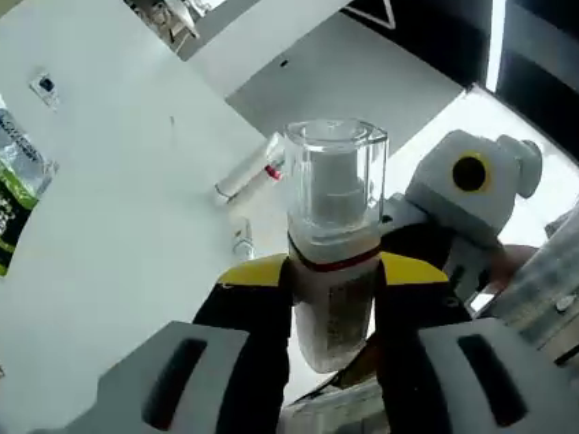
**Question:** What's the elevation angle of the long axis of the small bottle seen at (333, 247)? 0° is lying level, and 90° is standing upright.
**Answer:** 41°

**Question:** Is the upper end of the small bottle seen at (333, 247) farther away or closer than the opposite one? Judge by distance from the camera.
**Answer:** closer

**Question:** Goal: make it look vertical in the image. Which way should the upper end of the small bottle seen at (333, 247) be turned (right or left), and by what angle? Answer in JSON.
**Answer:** {"turn": "left", "degrees": 2}

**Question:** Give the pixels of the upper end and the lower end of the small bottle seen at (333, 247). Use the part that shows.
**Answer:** (338, 120) and (327, 372)

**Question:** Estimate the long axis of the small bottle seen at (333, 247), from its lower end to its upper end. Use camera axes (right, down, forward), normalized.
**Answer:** (-0.01, -0.90, -0.44)

